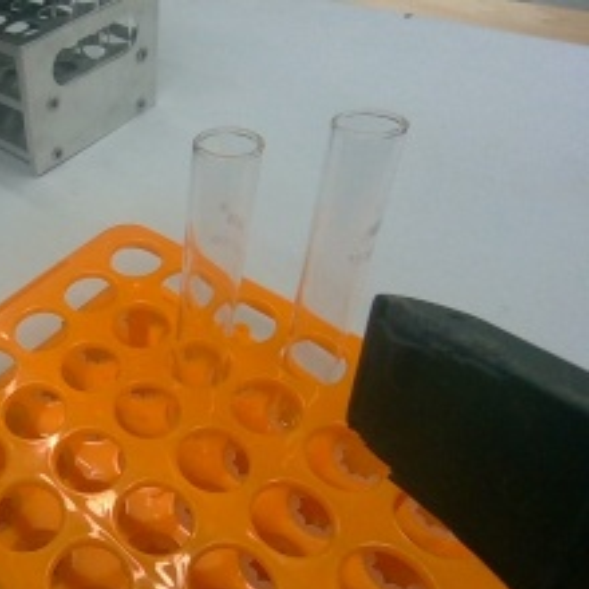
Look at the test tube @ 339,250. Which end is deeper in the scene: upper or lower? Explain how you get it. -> Ends: upper 374,111; lower 306,378
Axis, lower to upper (right, down, forward): [0.13, -0.73, -0.67]
Result: the lower end
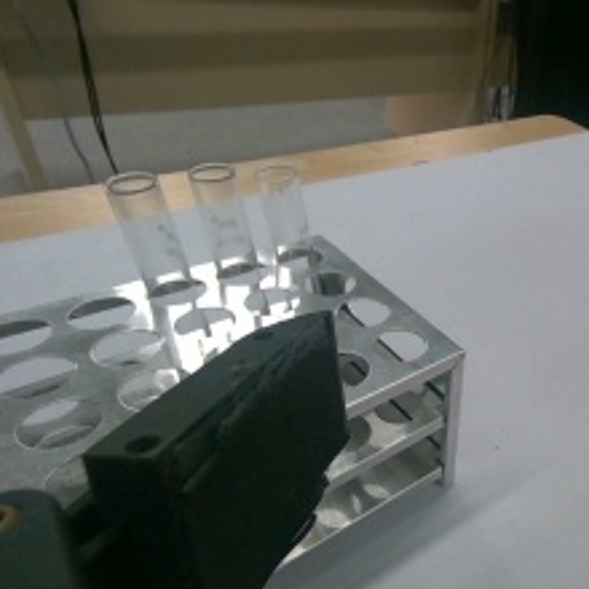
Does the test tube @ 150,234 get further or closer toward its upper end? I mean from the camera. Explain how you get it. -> Ends: upper 127,172; lower 172,292
Axis, lower to upper (right, down, forward): [-0.16, -0.82, -0.55]
Result: closer
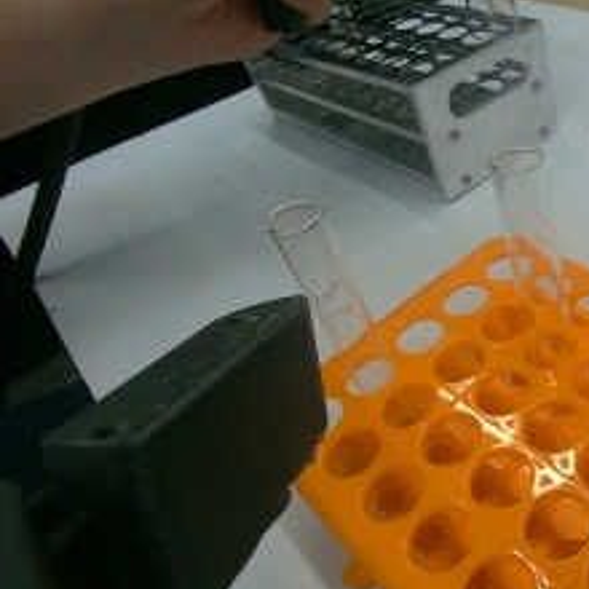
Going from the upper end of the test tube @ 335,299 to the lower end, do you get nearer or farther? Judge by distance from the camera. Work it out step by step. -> Ends: lower 379,389; upper 289,204
Axis, upper to lower (right, down, forward): [0.36, 0.72, 0.60]
Result: farther
